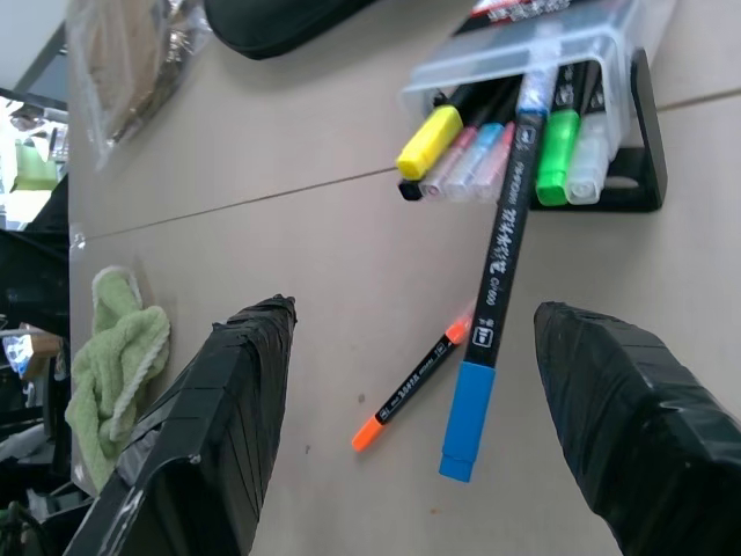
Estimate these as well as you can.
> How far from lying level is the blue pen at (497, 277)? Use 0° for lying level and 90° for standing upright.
8°
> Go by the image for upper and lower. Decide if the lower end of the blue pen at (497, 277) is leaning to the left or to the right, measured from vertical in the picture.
To the left
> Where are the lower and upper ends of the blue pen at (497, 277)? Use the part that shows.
(451, 477) and (544, 65)
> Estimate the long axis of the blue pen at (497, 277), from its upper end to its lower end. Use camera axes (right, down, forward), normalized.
[-0.22, 0.98, 0.02]
